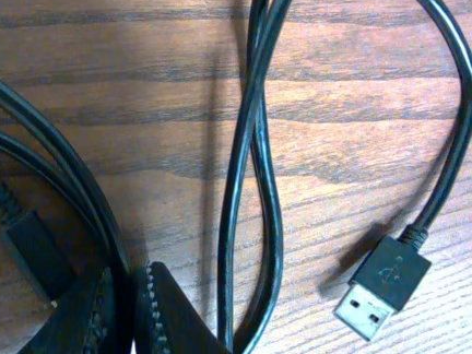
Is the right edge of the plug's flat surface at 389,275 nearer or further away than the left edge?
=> Further away.
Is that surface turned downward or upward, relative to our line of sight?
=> Up.
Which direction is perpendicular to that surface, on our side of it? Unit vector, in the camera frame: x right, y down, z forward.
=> (0.18, -0.41, -0.89)
